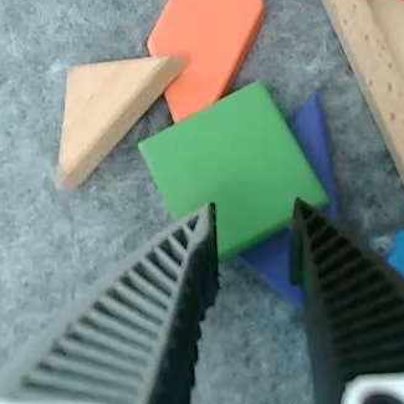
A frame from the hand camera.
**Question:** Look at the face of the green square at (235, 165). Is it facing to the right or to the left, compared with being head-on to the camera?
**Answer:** Left

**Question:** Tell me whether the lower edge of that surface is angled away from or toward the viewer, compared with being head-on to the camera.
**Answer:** Toward

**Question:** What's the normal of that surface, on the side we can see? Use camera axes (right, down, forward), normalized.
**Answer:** [-0.21, -0.11, -0.97]

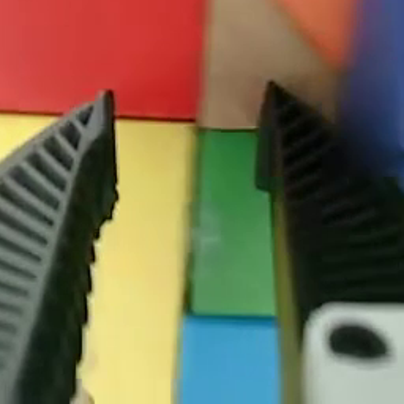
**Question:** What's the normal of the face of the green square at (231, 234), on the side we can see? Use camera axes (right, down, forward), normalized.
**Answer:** [0.00, 0.37, -0.93]

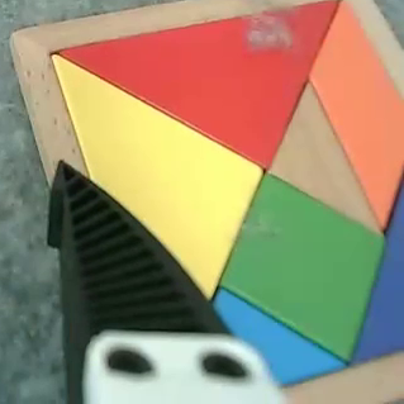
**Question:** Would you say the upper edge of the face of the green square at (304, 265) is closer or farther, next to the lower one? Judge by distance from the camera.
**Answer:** Farther

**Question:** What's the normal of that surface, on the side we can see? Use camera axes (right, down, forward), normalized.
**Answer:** [0.35, -0.23, -0.91]

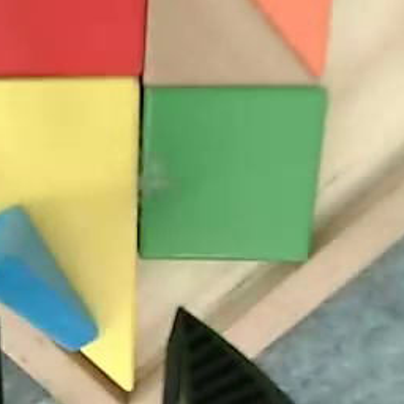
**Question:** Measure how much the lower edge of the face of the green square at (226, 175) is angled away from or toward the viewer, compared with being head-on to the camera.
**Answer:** Away by 15 deg

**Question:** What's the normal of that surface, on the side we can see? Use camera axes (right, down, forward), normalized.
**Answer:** [0.15, 0.29, -0.95]

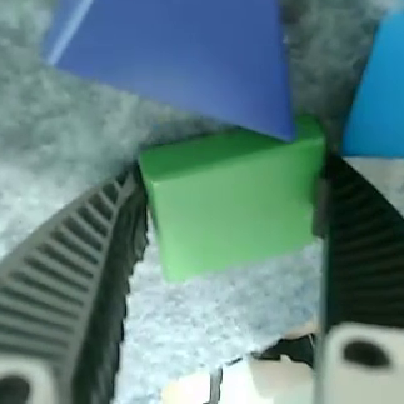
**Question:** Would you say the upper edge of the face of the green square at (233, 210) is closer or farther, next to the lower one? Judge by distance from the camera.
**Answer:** Closer

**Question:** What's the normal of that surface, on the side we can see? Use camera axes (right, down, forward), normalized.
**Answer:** [0.23, 0.72, -0.66]

